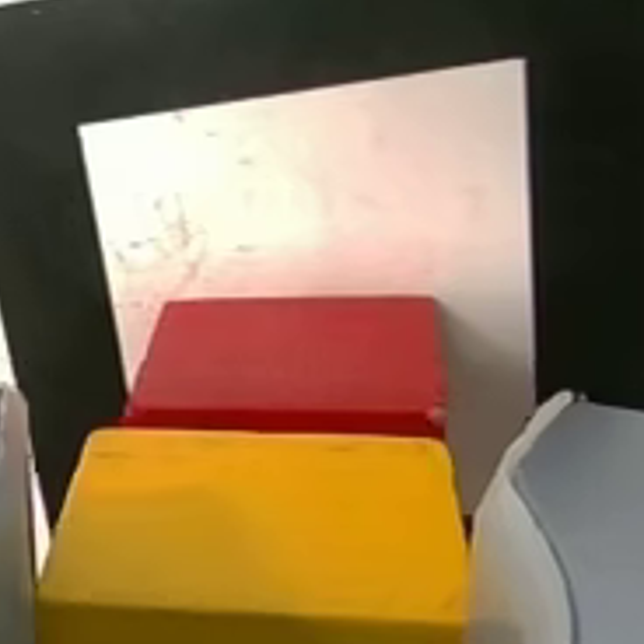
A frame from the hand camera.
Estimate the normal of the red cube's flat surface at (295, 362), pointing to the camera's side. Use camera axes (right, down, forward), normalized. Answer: [0.00, -0.94, -0.34]
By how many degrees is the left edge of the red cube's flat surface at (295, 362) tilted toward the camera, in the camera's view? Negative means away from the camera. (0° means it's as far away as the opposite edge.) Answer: -1
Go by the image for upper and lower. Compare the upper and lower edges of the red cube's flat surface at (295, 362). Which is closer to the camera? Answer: lower
